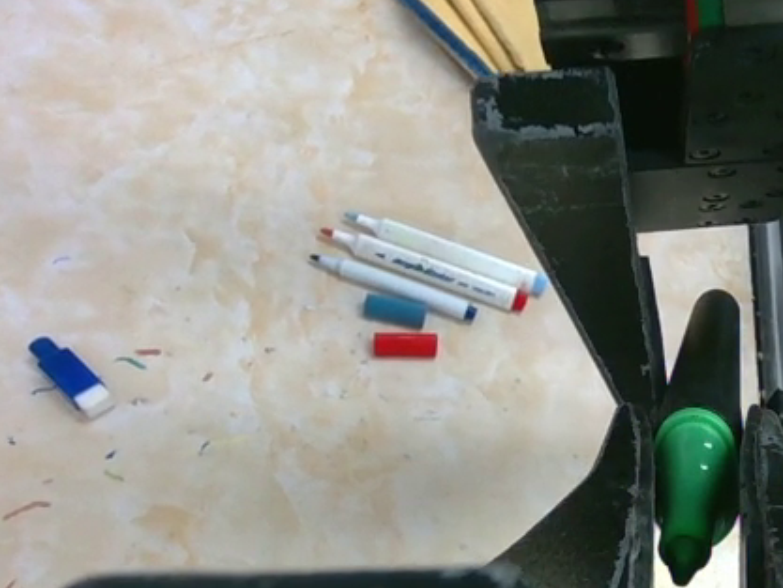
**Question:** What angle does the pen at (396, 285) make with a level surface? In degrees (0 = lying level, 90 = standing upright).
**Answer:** 1 degree

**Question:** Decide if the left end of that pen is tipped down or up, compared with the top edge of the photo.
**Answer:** up

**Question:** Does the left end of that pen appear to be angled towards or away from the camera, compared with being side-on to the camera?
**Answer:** away from the camera

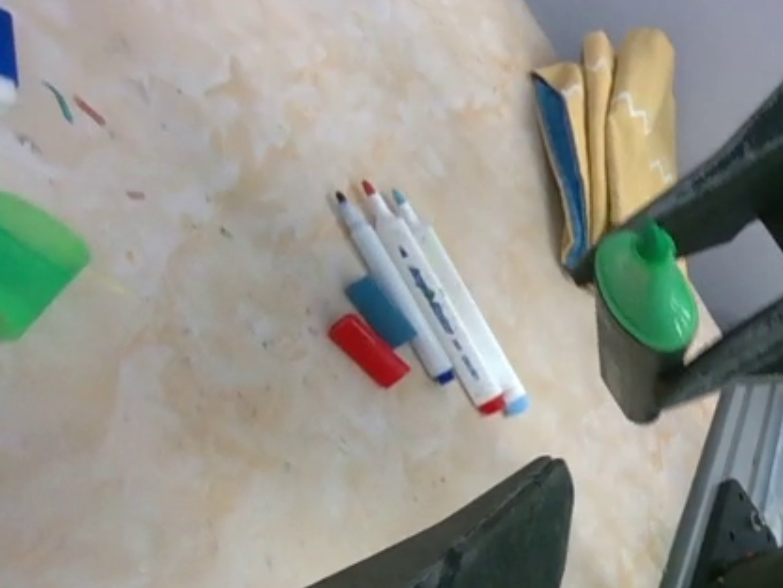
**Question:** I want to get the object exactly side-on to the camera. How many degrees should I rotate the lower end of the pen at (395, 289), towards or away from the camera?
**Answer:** turn it away from the camera by 5 degrees

